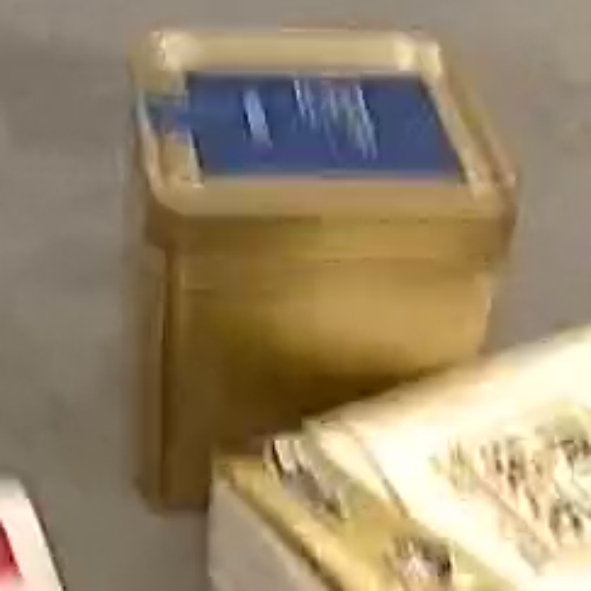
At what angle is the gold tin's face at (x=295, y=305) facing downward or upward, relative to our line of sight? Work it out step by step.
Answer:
Normal (right, down, forward): [0.14, 0.52, -0.84]
Result: 32 degrees downward
